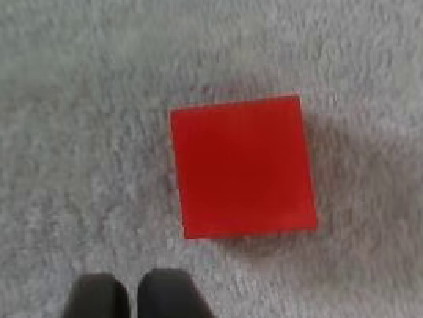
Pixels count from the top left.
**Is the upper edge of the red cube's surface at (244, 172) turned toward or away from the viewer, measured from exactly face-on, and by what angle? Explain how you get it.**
Normal (right, down, forward): [-0.13, -0.07, -0.99]
Result: away by 3°

